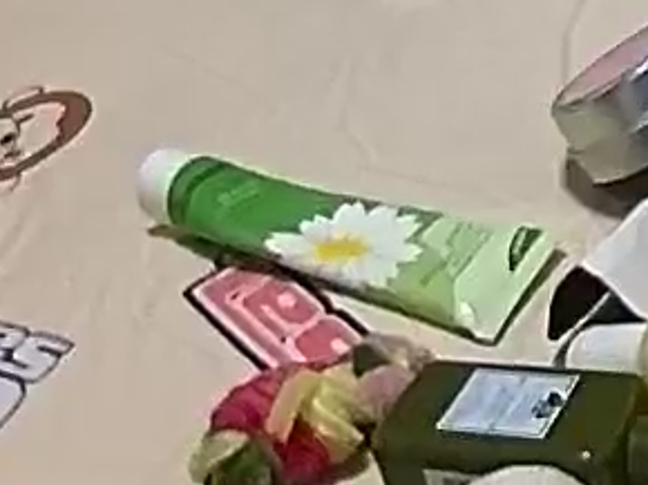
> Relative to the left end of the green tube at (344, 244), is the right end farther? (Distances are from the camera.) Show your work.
Ends: right (552, 300); left (139, 183)
Axis, left to right (right, down, forward): (0.77, 0.20, -0.60)
Result: No
